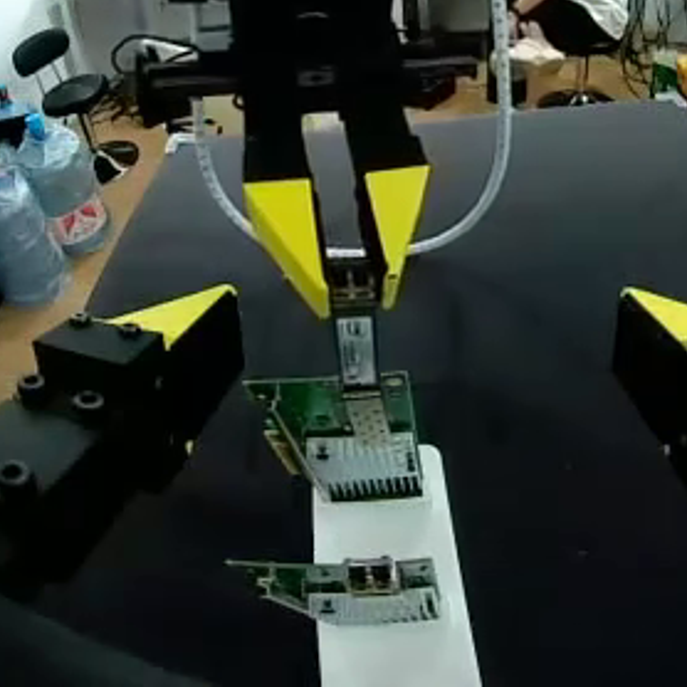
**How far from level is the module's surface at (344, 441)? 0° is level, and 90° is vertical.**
86 degrees

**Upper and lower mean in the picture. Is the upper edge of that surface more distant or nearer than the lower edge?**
nearer

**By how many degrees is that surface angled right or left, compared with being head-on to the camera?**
left by 1 degree

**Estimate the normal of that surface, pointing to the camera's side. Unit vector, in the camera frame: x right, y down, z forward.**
(-0.02, 0.75, -0.66)

